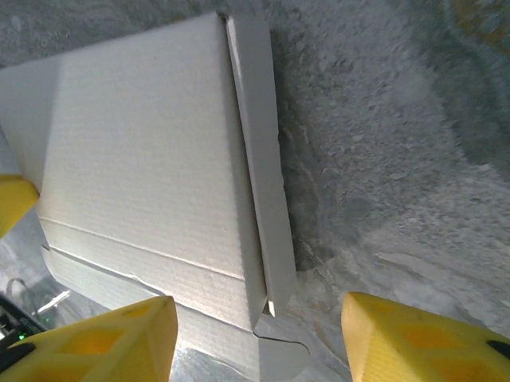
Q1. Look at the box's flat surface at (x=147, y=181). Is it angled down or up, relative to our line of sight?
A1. Down

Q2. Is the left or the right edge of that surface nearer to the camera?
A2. Right

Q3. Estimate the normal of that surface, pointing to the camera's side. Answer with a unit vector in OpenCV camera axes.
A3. x=-0.53, y=0.31, z=-0.79

